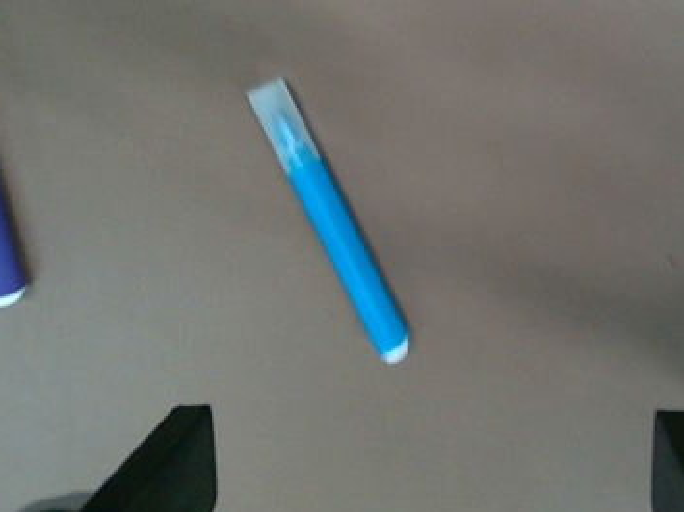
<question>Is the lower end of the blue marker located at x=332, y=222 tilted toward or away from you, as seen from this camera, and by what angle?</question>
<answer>Away by 19°</answer>
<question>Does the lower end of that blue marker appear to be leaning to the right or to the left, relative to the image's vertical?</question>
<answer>Right</answer>
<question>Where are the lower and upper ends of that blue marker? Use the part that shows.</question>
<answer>x=402, y=359 and x=263, y=85</answer>
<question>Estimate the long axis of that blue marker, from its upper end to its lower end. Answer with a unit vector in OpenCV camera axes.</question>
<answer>x=0.43, y=0.83, z=0.35</answer>
